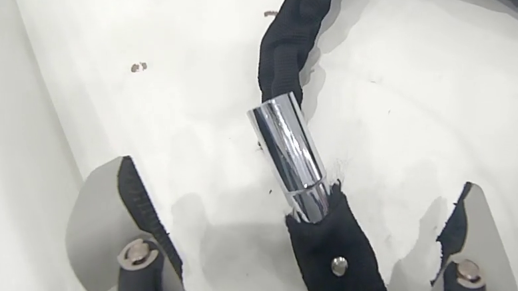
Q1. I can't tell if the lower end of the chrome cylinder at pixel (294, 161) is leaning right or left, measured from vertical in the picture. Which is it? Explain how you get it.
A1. Ends: lower (317, 222); upper (271, 98)
Result: Right.

